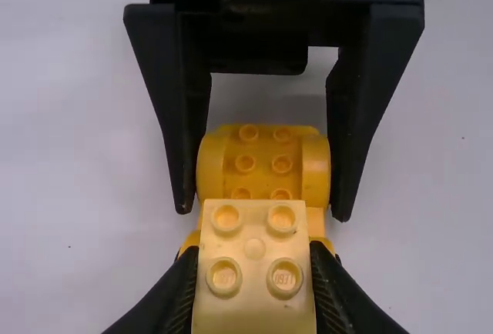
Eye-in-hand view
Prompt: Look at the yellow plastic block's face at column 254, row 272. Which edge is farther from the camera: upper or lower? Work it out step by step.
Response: Normal (right, down, forward): [-0.02, -0.51, -0.86]
Result: upper

